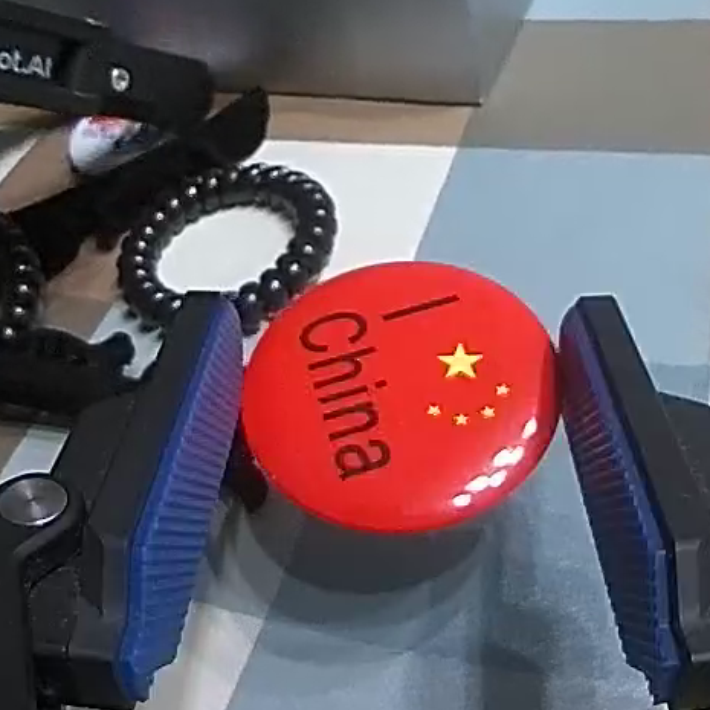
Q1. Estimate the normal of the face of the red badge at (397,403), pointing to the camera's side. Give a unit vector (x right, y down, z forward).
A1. x=-0.13, y=-0.54, z=-0.83

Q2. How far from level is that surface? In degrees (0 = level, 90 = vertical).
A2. 9 deg

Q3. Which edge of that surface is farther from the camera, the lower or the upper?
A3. the upper edge

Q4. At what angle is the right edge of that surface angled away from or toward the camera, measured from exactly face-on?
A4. toward the camera by 6 deg

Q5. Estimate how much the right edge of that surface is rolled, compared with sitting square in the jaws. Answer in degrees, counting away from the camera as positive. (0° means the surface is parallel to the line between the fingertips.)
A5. -5

